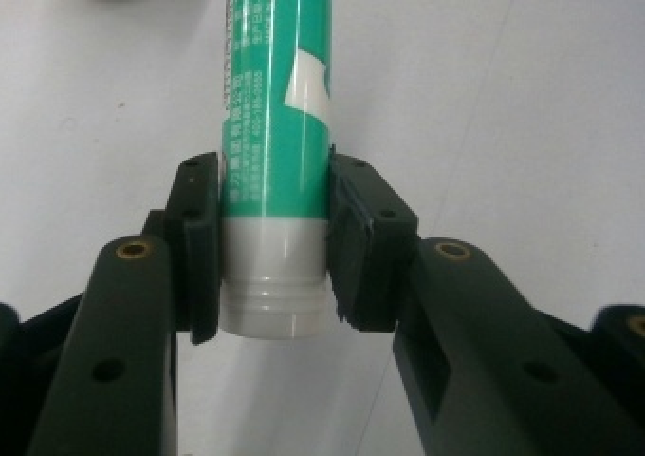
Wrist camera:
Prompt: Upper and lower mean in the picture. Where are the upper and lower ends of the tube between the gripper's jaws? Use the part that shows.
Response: 277,0 and 273,338

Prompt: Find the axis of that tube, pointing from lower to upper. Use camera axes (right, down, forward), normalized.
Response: [0.01, -1.00, 0.00]

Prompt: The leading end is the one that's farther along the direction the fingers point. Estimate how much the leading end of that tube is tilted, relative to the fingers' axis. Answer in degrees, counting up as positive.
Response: 73

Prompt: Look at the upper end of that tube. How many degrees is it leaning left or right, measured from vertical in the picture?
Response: 1 deg right

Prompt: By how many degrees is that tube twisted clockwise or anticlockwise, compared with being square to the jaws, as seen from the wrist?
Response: 1 deg clockwise

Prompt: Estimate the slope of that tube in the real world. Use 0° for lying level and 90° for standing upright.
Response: 14 deg

